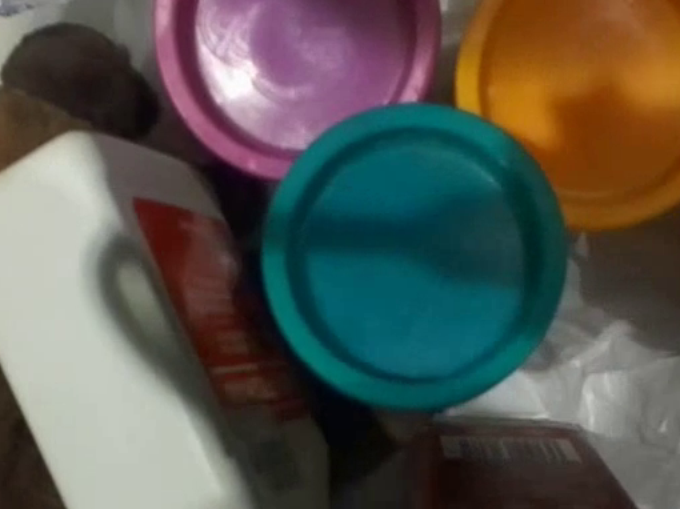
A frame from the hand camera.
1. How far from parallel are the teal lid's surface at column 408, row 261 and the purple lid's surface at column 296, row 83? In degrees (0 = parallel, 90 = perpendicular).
12°
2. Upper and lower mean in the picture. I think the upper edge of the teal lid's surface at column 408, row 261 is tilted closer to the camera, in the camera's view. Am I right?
no
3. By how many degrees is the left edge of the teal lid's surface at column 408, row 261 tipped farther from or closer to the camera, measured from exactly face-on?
2° farther from the camera
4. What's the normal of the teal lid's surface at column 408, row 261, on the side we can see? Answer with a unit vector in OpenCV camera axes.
[-0.10, -0.17, -0.98]
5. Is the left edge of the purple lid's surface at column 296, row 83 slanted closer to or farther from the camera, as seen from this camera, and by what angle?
11° farther from the camera
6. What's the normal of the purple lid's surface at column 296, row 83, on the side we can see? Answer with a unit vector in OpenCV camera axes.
[-0.16, 0.02, -0.99]
